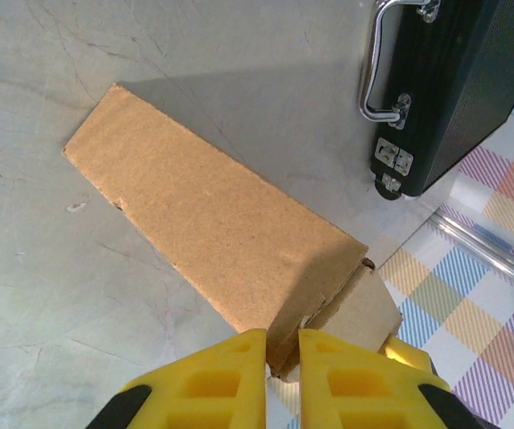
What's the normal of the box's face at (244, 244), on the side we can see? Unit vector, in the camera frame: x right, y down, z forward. x=-0.30, y=-0.38, z=-0.87
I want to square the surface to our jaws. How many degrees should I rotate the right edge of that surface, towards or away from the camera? turn it 14° away from the camera
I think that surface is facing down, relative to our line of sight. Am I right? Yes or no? no
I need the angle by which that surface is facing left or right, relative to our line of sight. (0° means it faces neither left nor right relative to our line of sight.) 20° left
